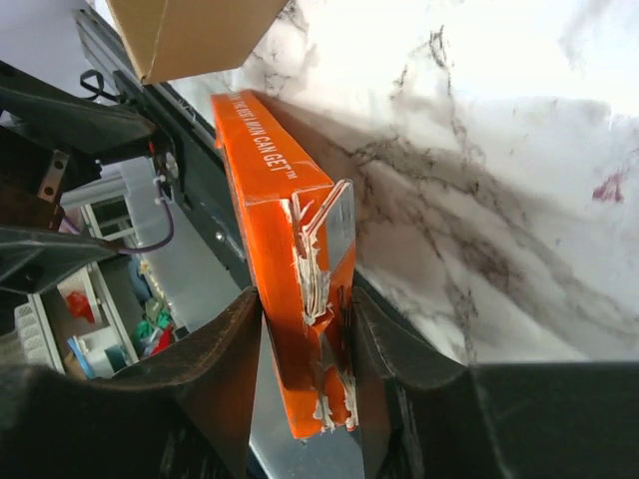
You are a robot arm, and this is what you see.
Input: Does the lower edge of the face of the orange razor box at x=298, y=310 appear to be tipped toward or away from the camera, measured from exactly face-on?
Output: away
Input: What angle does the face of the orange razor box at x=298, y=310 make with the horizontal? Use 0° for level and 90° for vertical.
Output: 50°
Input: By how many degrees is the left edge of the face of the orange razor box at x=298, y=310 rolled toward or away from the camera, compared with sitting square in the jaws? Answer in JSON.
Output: {"direction": "away", "degrees": 4}
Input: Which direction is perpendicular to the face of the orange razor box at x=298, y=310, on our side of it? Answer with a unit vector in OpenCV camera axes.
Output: [-0.06, 0.44, -0.90]
